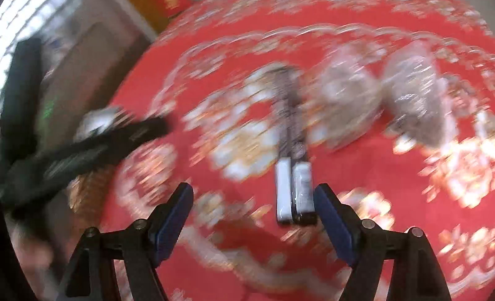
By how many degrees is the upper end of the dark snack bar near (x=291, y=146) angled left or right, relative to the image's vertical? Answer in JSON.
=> {"direction": "left", "degrees": 5}
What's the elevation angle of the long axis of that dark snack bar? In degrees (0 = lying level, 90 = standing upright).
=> 3 degrees
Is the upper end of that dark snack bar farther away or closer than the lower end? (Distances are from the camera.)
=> farther away
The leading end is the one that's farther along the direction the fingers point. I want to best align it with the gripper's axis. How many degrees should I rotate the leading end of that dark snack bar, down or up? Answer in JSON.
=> {"turn": "down", "degrees": 42}
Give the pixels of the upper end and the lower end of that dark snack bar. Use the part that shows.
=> (x=281, y=66) and (x=296, y=226)
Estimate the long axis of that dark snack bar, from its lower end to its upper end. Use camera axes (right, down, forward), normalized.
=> x=0.03, y=-0.88, z=0.47
